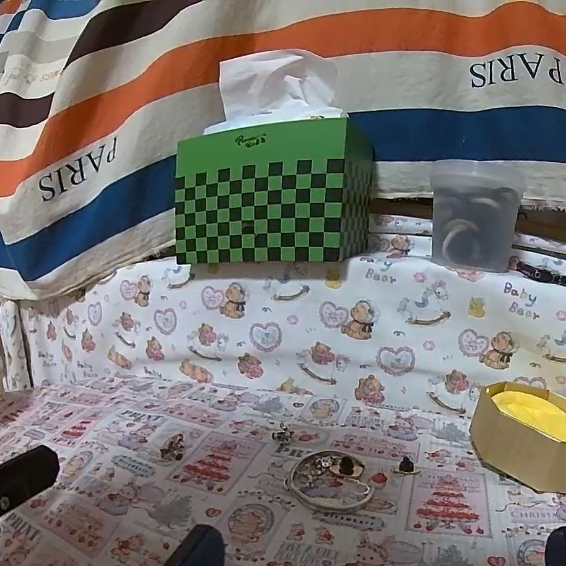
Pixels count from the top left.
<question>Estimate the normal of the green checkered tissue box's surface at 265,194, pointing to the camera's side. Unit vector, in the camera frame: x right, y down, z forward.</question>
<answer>[-0.38, 0.18, -0.91]</answer>
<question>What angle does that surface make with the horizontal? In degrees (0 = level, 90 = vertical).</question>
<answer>88 degrees</answer>
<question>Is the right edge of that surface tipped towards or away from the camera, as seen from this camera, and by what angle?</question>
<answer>towards by 25 degrees</answer>
